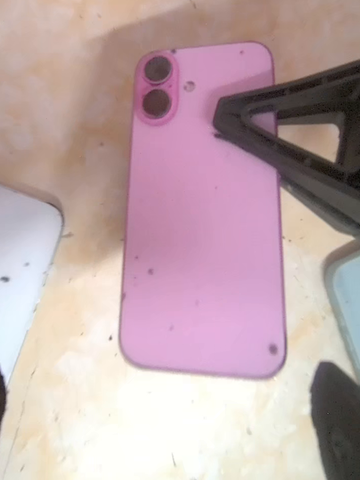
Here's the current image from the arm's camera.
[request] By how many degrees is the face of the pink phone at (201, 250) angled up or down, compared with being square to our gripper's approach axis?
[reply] 41° up.
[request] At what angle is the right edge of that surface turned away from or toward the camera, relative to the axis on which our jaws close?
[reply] 10° toward the camera.
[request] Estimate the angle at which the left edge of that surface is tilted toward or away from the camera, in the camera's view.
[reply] 2° away from the camera.
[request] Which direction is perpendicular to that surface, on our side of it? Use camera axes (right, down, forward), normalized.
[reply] x=-0.10, y=-0.12, z=-0.99
